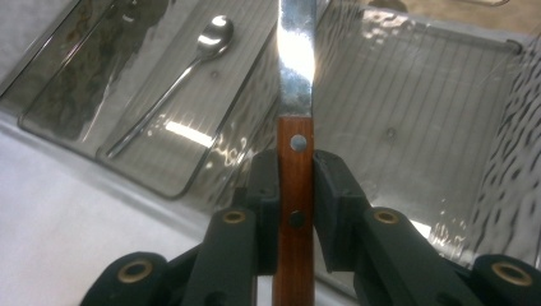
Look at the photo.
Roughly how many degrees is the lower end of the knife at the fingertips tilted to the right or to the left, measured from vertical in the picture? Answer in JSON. {"direction": "none", "degrees": 0}
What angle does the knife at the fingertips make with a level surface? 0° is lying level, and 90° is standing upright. 15°.
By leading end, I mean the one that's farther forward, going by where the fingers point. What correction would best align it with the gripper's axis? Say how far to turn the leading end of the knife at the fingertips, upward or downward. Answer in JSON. {"turn": "down", "degrees": 67}
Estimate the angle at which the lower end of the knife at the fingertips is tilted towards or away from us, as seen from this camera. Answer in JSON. {"direction": "towards", "degrees": 7}
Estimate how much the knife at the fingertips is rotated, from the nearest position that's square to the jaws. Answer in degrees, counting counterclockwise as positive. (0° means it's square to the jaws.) 0
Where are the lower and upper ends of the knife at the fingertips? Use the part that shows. (296, 305) and (296, 0)
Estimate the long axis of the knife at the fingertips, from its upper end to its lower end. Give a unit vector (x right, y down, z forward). x=-0.01, y=1.00, z=-0.10
